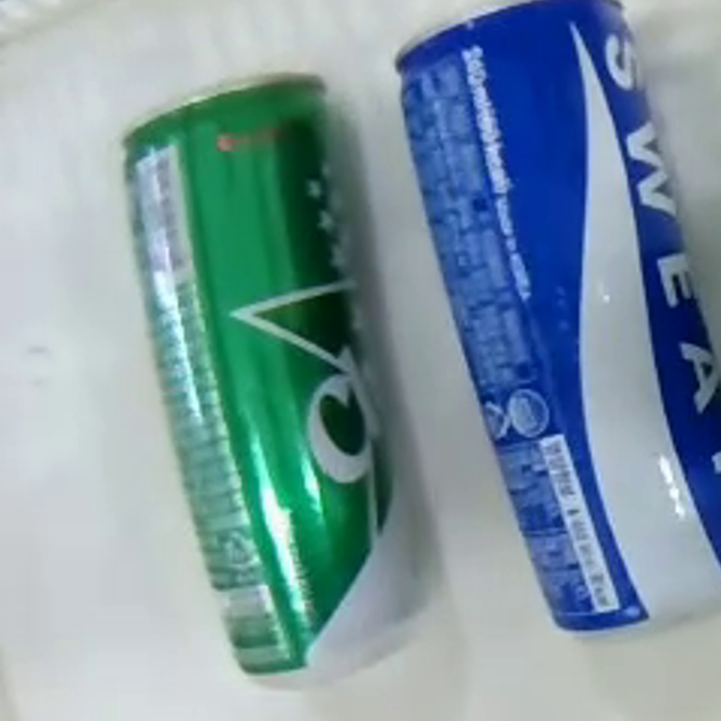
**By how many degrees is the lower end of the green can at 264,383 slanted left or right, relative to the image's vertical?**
Right by 11 degrees

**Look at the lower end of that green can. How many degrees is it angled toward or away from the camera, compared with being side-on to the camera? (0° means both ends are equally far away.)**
0 degrees

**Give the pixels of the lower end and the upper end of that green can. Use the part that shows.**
335,675 and 225,85

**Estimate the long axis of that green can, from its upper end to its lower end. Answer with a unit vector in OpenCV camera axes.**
[0.21, 0.98, 0.01]

